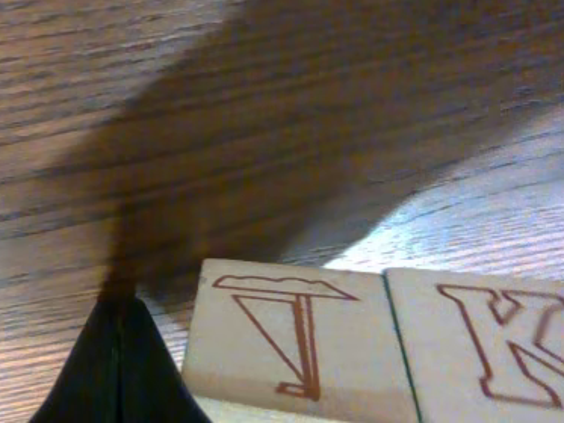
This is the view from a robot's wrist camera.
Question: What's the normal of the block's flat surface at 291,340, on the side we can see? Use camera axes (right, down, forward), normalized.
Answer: (0.14, -0.72, -0.69)

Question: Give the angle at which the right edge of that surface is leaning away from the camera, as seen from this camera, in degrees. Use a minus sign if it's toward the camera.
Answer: 11

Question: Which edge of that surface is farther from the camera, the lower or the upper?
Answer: upper

